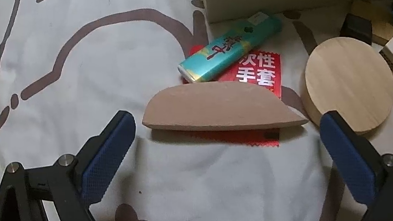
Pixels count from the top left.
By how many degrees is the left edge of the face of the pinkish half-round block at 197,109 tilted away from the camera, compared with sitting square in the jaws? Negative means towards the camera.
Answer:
9
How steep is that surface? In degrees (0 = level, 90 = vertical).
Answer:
10°
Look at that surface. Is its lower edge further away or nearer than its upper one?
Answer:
nearer
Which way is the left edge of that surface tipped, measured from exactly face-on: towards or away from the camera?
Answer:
away from the camera
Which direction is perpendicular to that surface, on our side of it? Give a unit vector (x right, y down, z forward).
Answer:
x=-0.26, y=-0.40, z=-0.88
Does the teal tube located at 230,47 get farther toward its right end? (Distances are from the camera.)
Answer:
yes
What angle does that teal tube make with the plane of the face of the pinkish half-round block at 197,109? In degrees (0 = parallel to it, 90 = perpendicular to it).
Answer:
7°
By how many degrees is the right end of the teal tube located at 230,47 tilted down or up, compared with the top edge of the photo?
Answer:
up by 36°
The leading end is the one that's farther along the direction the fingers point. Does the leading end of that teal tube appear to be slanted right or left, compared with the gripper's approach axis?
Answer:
right
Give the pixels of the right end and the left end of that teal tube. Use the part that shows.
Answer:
275,14 and 184,79
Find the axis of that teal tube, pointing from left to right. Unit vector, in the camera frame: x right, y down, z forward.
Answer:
x=0.77, y=-0.61, z=0.18
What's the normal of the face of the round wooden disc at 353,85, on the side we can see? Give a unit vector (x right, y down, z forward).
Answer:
x=-0.15, y=-0.30, z=-0.94
